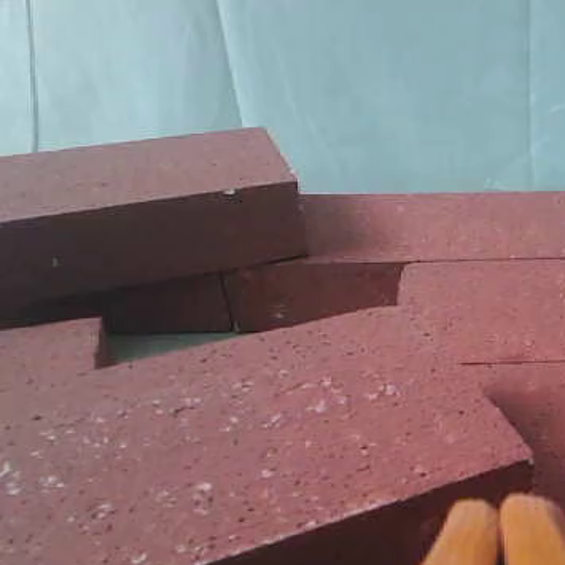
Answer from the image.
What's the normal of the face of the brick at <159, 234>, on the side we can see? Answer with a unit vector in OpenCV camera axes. (0.18, 0.42, -0.89)
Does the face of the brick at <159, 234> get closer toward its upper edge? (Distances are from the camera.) yes
